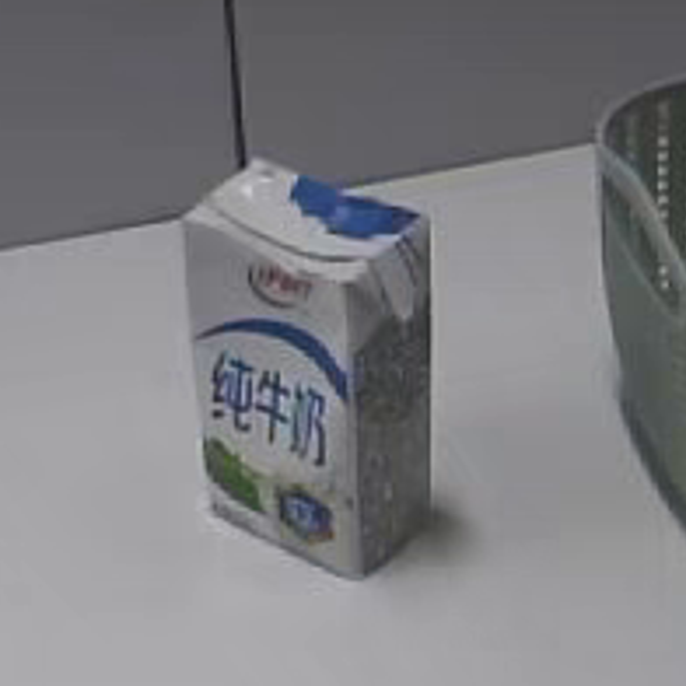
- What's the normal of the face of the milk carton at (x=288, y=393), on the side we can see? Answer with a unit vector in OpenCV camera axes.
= (-0.61, 0.48, -0.63)
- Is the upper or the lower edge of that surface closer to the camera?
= Upper
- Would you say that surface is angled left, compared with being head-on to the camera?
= Yep
